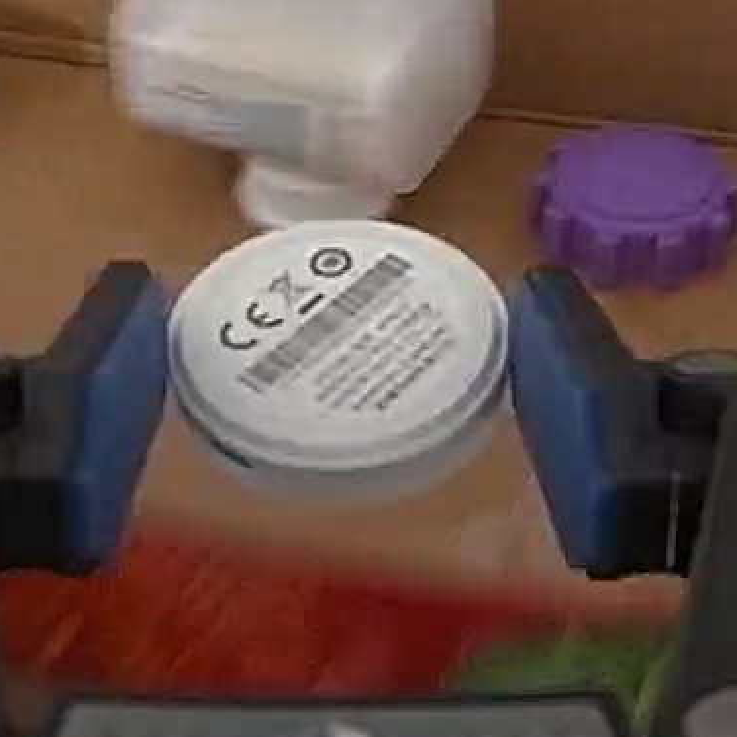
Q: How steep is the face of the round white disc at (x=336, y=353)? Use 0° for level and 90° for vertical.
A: 5 deg
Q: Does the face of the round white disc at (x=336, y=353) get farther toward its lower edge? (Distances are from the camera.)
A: No
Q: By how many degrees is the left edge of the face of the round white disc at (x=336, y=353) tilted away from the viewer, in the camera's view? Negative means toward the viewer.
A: 5
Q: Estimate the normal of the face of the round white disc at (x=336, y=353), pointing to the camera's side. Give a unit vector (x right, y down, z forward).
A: x=-0.05, y=-0.67, z=-0.74
